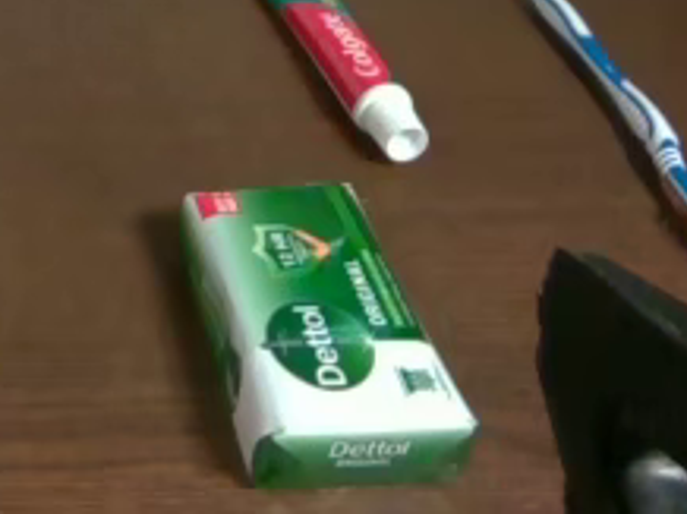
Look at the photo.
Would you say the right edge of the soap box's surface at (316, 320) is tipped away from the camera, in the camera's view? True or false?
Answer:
true
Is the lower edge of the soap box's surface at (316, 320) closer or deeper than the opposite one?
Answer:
closer
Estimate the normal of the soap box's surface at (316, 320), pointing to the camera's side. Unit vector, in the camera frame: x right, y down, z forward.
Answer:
[0.22, -0.70, -0.68]
